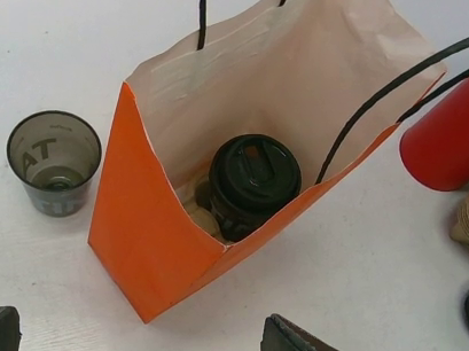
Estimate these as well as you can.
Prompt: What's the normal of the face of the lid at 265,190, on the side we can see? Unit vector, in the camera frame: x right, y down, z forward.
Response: x=0.27, y=-0.47, z=-0.84

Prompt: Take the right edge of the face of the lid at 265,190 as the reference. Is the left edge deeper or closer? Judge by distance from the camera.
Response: Closer.

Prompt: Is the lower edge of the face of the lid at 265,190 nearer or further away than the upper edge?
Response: Nearer.

